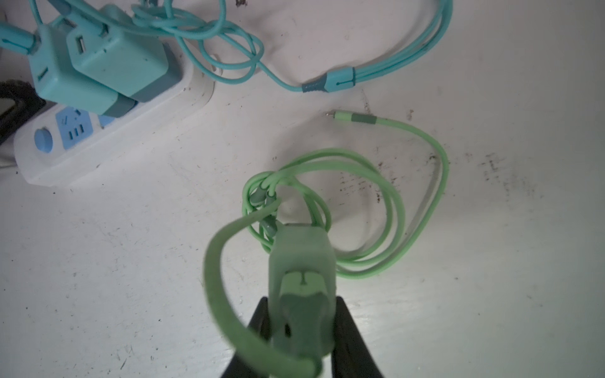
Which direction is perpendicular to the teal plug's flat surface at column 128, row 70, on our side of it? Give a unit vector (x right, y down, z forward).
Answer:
x=0.41, y=0.90, z=-0.14
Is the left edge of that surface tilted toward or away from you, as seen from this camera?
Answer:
toward
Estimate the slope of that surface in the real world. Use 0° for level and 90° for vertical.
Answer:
88 deg
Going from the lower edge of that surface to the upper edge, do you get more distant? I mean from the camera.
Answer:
no
